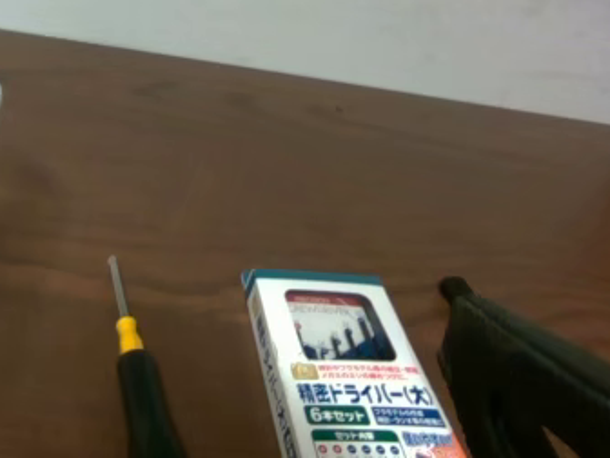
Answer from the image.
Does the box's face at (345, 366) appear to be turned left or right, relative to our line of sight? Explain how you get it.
Normal (right, down, forward): x=0.25, y=-0.77, z=-0.59
Result: Right.
